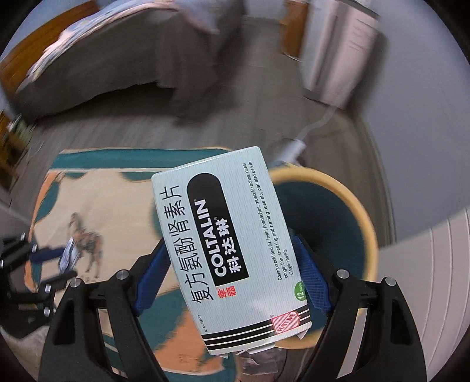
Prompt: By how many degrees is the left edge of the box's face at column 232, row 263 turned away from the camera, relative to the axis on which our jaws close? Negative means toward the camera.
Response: -2

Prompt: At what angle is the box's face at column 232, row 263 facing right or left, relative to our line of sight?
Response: 2 deg right.

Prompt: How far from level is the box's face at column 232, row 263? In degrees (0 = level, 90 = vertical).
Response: 16 deg.

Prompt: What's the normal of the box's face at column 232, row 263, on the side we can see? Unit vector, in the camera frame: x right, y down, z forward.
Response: (0.05, -0.18, -0.98)

